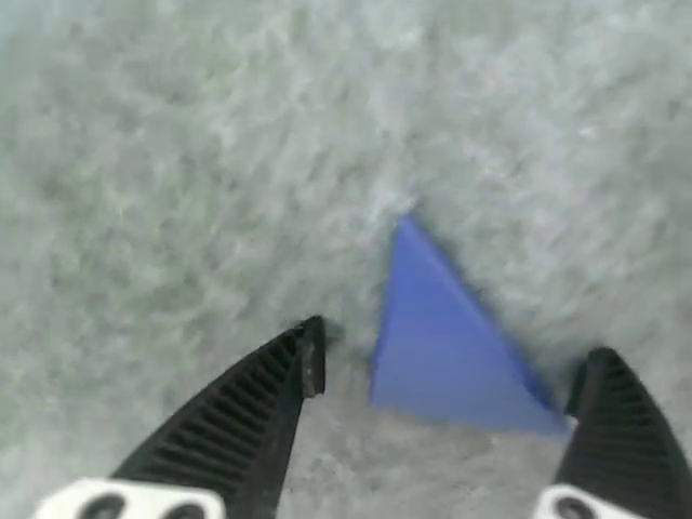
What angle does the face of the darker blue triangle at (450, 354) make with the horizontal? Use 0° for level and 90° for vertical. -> 2°
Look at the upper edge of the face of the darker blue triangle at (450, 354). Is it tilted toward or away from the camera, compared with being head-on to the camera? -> Toward the camera
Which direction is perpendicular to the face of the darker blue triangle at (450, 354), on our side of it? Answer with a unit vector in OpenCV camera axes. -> (-0.10, 0.44, -0.89)
